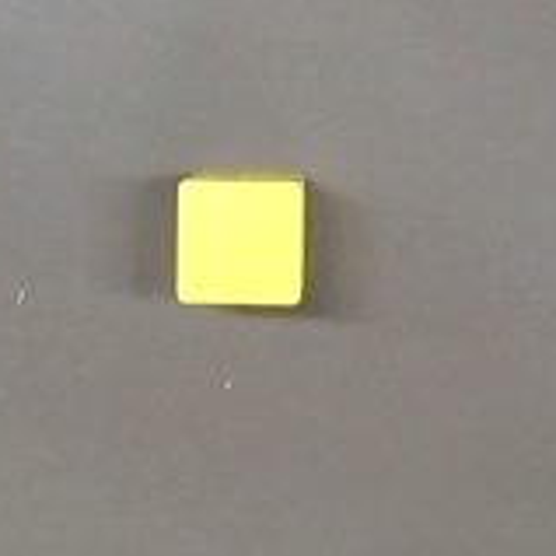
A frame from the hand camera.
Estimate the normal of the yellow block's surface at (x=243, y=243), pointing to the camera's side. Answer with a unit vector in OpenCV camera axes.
[-0.01, 0.12, -0.99]
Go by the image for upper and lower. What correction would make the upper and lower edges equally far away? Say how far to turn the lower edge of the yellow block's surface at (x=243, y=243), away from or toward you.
turn it 6° toward me
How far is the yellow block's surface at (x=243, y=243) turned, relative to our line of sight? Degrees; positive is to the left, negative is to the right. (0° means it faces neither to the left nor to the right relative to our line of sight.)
2
